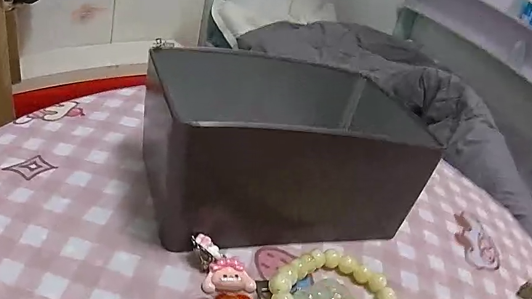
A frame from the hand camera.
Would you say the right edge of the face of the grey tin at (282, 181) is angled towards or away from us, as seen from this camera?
away
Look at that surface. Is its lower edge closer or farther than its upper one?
farther
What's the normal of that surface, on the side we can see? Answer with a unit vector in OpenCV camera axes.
x=0.33, y=0.55, z=-0.77
